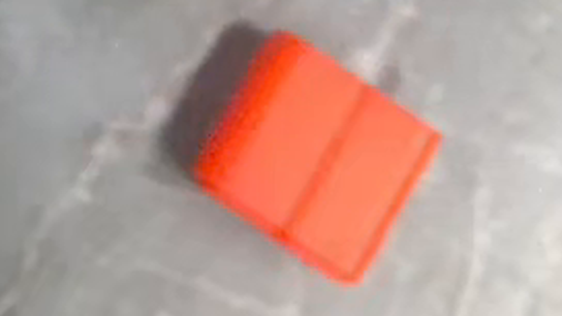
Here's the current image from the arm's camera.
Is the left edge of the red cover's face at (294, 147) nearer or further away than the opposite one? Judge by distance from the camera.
Nearer.
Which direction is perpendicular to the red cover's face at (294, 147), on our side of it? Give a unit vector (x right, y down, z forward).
x=0.22, y=0.12, z=-0.97
